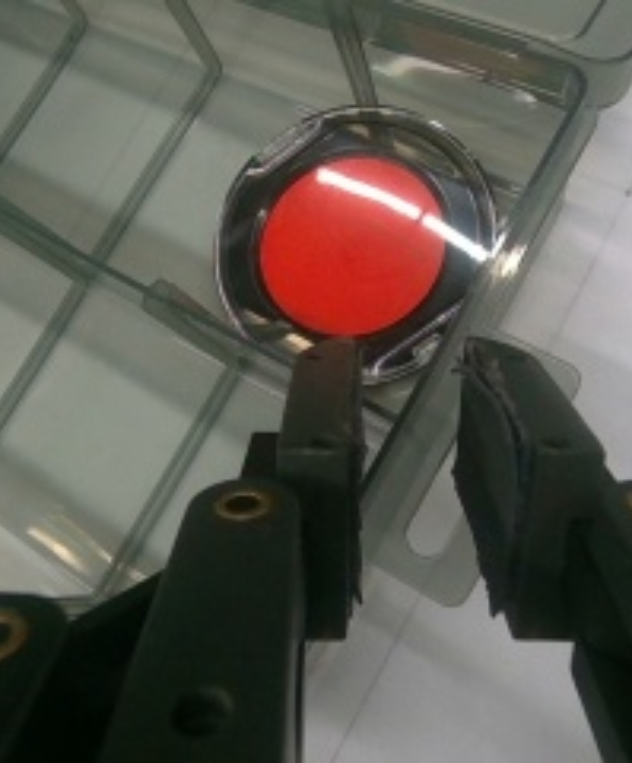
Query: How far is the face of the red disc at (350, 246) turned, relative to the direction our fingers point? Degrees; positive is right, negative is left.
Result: -14
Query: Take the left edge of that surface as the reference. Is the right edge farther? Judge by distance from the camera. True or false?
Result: False.
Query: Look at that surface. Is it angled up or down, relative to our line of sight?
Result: Up.
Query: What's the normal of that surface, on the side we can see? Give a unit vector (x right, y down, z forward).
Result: [-0.26, -0.18, -0.95]
